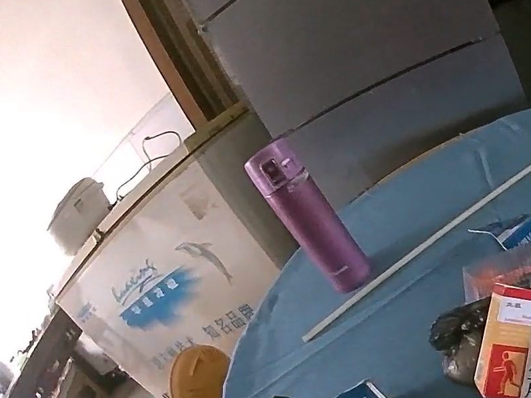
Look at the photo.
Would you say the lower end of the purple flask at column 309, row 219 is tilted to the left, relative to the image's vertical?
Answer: no
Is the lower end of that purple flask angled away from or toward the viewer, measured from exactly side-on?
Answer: away
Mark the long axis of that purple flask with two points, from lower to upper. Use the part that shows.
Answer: column 359, row 288 and column 262, row 148
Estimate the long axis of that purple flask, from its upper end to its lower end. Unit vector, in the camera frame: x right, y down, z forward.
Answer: x=0.58, y=0.78, z=0.24
